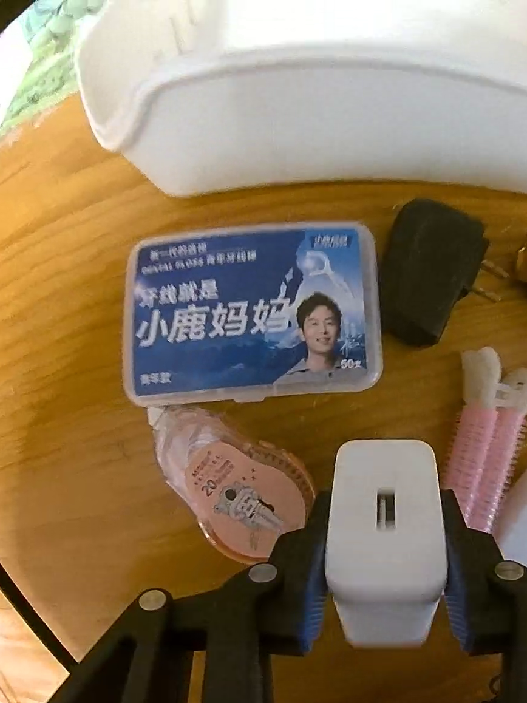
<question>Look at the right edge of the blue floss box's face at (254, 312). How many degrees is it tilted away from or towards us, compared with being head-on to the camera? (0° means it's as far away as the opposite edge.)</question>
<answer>towards us by 9°</answer>
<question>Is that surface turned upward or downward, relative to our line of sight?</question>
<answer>upward</answer>
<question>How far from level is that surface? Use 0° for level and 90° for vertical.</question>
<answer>2°</answer>
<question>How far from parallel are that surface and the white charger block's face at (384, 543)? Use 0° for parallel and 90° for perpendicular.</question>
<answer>60°</answer>
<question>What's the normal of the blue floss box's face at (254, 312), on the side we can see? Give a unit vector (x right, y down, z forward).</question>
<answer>x=-0.12, y=-0.09, z=-0.99</answer>
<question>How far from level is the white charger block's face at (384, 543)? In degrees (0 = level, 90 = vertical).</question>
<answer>60°</answer>
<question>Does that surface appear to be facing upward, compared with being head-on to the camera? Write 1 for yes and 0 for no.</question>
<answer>1</answer>
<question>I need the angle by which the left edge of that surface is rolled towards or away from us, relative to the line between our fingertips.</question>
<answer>away from us by 3°</answer>
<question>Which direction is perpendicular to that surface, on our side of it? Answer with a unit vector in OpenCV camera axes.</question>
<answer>x=-0.20, y=-0.90, z=-0.39</answer>
